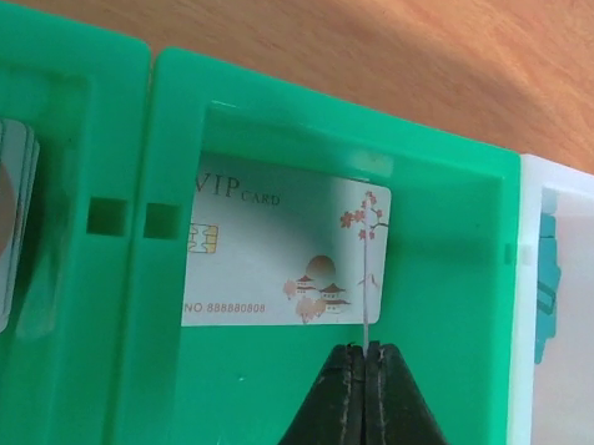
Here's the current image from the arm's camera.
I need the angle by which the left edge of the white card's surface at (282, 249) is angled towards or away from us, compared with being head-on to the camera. towards by 27 degrees
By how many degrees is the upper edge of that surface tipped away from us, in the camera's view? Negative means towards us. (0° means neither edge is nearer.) -6
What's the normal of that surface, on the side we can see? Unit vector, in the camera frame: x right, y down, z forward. (0.47, 0.05, -0.88)
